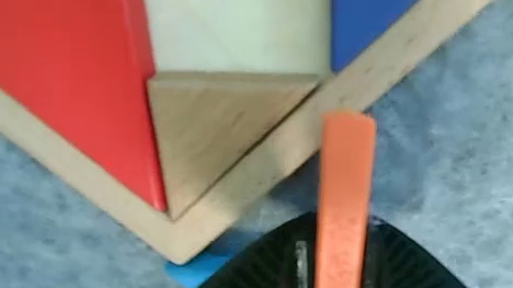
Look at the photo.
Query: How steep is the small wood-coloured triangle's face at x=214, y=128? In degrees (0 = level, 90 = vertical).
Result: 1°
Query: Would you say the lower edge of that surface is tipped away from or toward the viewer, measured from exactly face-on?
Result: away from the viewer
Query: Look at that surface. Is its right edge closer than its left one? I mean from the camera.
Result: yes
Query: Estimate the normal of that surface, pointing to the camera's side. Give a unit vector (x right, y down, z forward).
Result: (-0.20, 0.42, -0.88)
